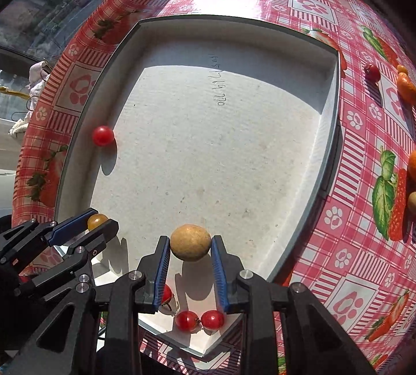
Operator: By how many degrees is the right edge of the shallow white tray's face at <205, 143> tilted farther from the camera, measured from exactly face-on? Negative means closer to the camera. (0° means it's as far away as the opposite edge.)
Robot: -13
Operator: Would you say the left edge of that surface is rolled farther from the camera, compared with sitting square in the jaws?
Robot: Yes
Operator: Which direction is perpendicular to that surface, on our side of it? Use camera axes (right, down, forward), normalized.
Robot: (-0.21, -0.01, -0.98)
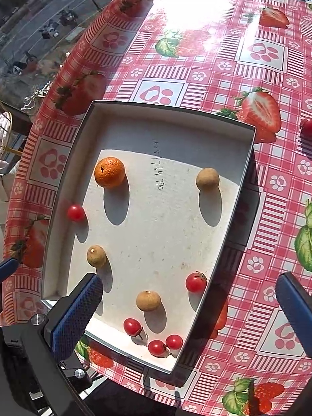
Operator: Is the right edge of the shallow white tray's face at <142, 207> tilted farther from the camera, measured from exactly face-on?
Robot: No
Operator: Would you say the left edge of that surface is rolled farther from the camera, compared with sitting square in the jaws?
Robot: Yes
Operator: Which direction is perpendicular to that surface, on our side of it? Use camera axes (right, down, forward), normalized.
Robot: (-0.32, -0.06, -0.94)
